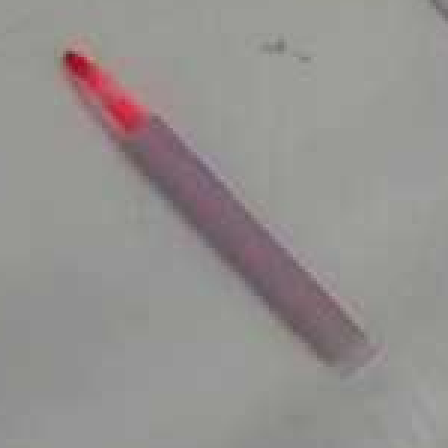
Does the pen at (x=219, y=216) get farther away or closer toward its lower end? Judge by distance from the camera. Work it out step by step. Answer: Ends: lower (x=360, y=366); upper (x=66, y=52)
Axis, upper to lower (right, down, forward): (0.65, 0.75, -0.13)
Result: Closer
